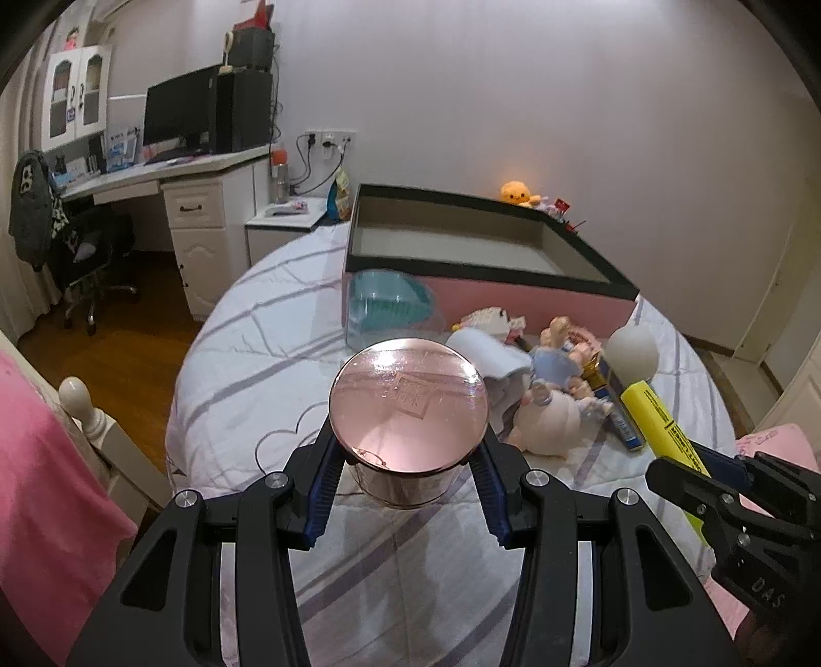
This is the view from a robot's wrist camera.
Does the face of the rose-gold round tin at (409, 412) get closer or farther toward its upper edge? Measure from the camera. farther
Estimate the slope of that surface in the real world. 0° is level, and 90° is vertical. 12°
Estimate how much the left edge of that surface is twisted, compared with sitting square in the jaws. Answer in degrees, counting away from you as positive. -4
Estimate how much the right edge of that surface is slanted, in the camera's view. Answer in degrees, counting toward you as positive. -6
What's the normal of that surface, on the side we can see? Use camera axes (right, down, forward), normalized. (0.10, -0.65, -0.76)
